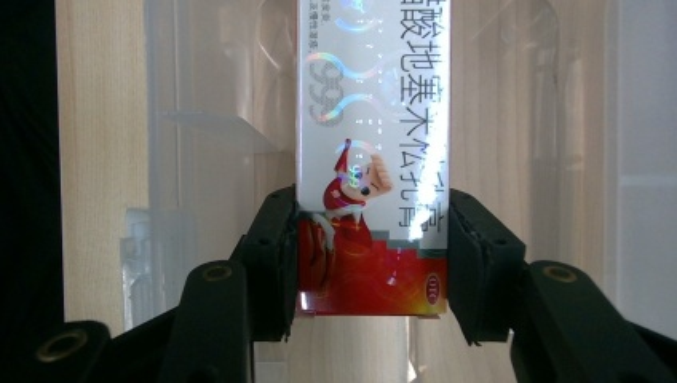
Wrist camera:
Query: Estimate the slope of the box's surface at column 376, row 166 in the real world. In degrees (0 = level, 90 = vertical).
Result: 3°
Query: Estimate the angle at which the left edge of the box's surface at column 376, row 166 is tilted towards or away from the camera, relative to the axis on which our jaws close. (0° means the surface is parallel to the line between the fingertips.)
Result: away by 2°
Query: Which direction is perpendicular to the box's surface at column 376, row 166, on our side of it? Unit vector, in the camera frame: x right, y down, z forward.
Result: [-0.03, 0.02, -1.00]
